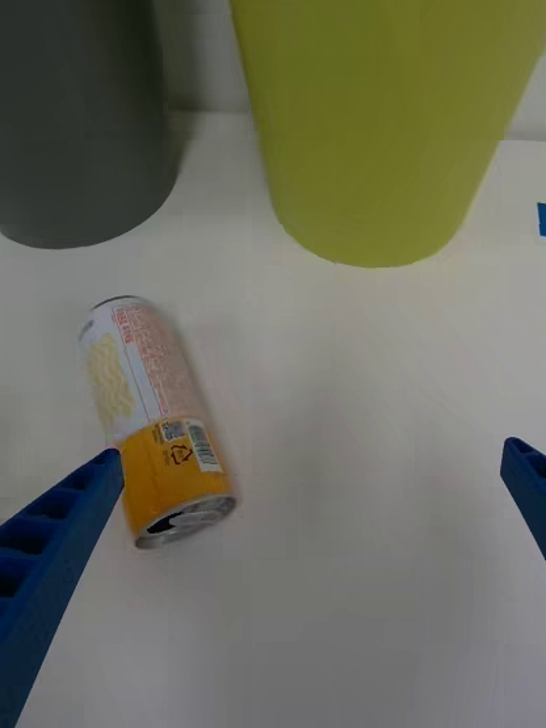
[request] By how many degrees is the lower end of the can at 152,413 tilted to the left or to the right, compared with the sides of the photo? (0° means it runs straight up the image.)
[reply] 19 degrees to the right
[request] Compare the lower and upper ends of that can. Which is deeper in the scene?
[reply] The upper end
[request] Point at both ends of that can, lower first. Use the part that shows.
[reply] 193,532 and 114,298
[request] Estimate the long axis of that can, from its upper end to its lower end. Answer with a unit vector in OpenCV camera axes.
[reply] [0.40, 0.79, -0.47]
